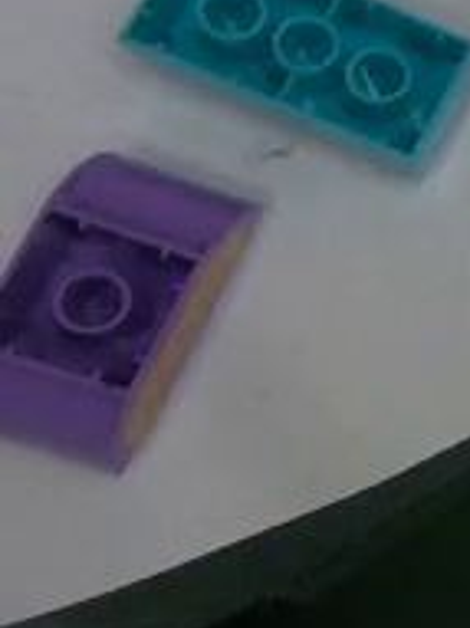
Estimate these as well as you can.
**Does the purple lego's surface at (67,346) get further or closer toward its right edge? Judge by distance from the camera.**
Closer.

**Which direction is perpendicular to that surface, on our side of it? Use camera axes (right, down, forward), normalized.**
[-0.25, -0.17, -0.95]

